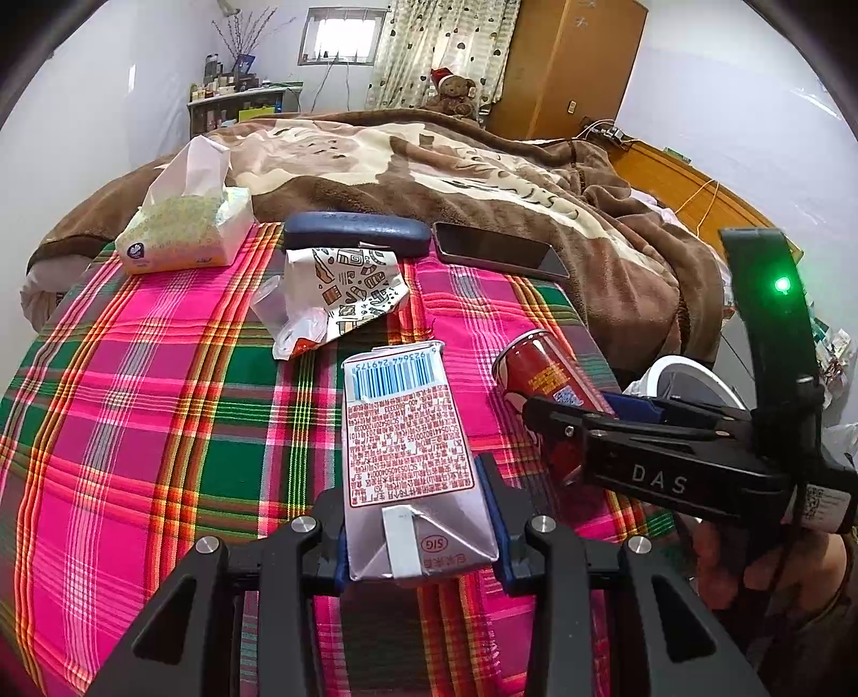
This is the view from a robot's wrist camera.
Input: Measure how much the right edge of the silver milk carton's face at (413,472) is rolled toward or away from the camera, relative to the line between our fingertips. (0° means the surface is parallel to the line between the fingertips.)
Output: 5° toward the camera
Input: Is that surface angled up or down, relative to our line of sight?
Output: Up
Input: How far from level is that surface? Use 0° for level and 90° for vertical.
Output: 15°
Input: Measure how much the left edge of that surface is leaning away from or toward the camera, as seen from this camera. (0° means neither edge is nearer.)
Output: 6° away from the camera
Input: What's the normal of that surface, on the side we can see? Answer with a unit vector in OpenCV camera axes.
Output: x=-0.06, y=-0.68, z=-0.73
